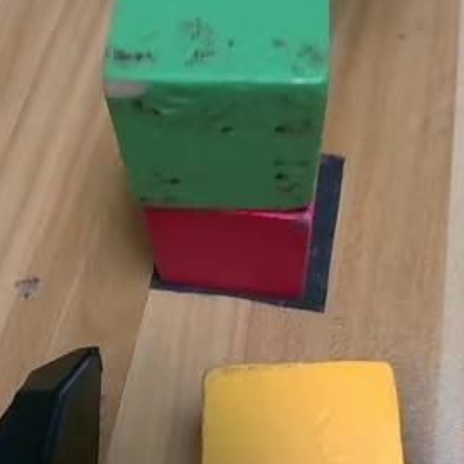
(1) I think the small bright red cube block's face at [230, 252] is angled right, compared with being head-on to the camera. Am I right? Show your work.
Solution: Normal (right, down, forward): [-0.14, 0.82, -0.56]
Result: No.
